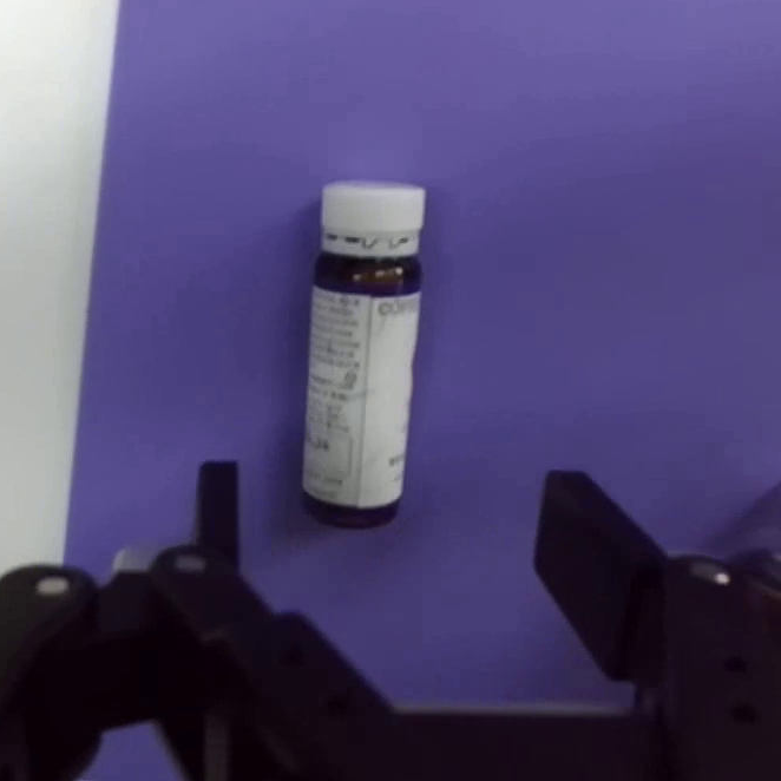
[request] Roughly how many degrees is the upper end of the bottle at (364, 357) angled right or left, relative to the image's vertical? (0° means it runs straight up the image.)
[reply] 6 degrees right.
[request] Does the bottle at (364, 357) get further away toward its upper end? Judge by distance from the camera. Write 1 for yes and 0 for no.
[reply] 0
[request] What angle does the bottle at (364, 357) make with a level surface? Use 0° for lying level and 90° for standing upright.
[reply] 1 degree.
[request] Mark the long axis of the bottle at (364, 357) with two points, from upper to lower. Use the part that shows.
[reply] (382, 182) and (346, 527)
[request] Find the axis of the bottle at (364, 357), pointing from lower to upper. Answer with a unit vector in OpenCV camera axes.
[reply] x=0.11, y=-0.94, z=-0.34
